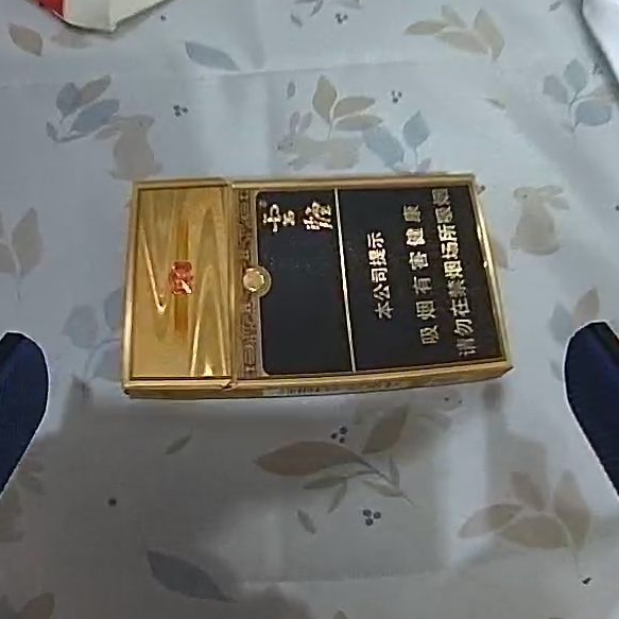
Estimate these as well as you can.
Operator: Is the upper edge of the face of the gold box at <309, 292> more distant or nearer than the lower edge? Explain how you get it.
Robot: Normal (right, down, forward): x=0.09, y=-0.30, z=-0.95
Result: More distant.
